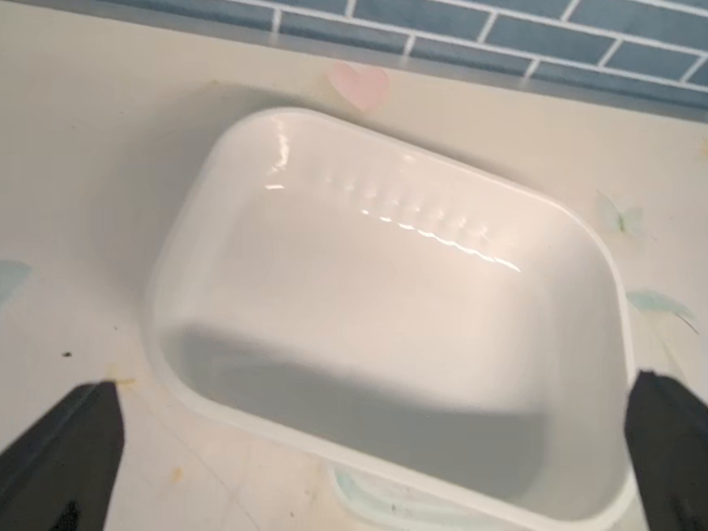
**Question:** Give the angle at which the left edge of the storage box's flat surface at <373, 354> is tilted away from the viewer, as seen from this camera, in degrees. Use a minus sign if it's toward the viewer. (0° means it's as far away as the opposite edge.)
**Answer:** -15

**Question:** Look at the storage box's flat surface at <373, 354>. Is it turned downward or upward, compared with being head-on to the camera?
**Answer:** Up.

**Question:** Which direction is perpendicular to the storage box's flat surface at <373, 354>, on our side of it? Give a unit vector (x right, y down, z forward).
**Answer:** (0.21, -0.41, -0.88)

